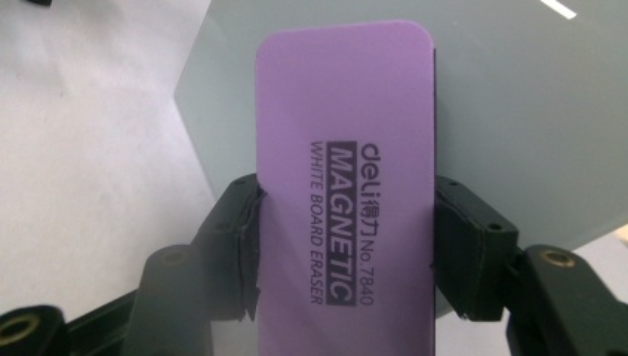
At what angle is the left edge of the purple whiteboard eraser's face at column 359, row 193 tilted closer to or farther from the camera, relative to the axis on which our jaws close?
13° farther from the camera

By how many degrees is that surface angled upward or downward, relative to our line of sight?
3° downward

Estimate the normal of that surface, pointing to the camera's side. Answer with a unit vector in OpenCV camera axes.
x=-0.22, y=0.00, z=-0.98

